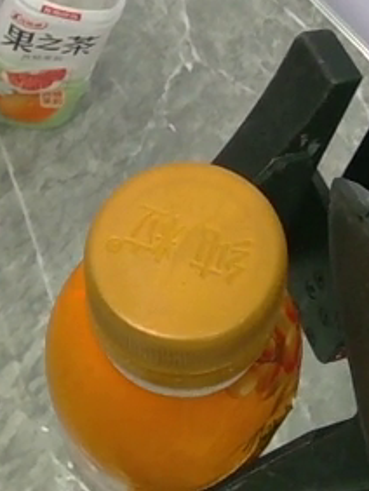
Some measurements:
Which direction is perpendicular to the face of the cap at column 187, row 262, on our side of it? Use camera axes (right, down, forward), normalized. (-0.08, -0.38, -0.92)
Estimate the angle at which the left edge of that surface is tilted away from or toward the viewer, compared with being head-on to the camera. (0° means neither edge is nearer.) Away by 5°
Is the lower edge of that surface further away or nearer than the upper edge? Nearer
